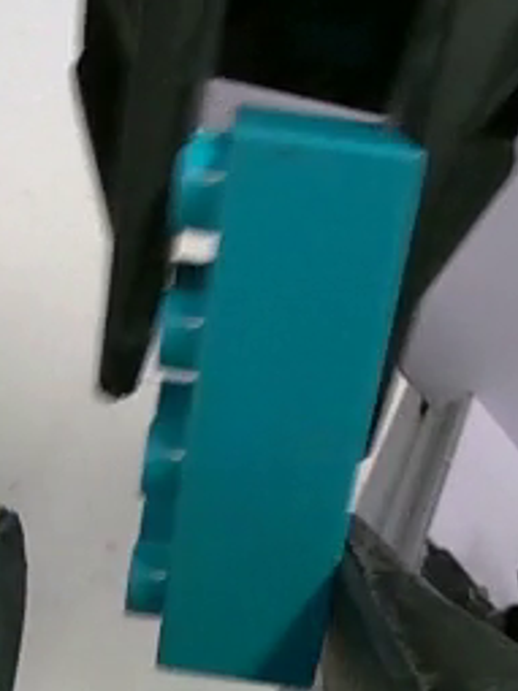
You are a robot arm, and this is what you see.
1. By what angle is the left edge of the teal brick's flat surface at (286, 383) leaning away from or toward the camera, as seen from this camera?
5 deg toward the camera
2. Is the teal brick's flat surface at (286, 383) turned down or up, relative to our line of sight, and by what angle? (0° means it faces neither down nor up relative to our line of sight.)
16 deg down
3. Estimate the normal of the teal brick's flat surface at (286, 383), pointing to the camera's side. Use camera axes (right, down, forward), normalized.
[0.06, 0.24, -0.97]
